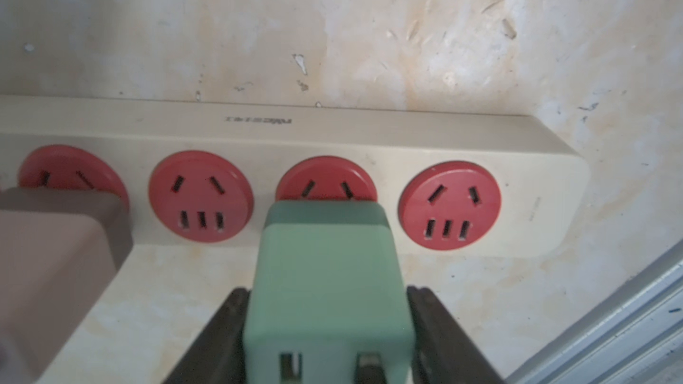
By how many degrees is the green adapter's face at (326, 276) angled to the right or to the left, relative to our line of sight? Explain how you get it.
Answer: Normal (right, down, forward): [0.06, -0.78, -0.63]
Result: to the right by 3 degrees
